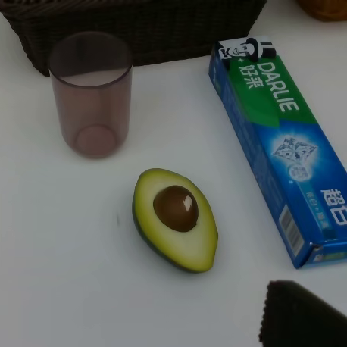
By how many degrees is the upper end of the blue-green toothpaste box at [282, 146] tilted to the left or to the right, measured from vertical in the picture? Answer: 24° to the left
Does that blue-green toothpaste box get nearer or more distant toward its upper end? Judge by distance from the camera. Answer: more distant
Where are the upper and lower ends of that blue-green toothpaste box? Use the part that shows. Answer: [233, 34] and [334, 263]
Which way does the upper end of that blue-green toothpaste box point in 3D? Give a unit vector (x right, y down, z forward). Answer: [-0.21, -0.81, 0.54]
